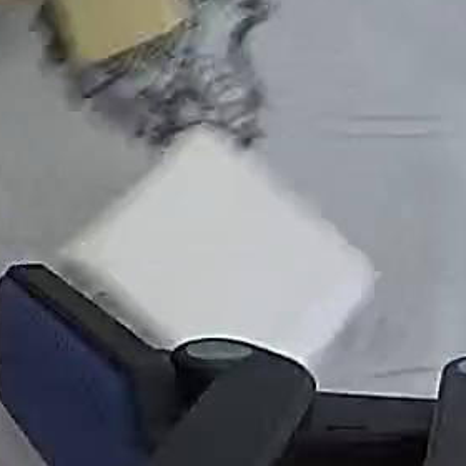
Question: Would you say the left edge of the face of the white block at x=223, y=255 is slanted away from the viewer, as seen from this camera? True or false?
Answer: false

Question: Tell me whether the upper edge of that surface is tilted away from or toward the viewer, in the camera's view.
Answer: away

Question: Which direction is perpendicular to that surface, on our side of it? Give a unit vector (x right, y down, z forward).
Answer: (0.43, -0.54, -0.72)

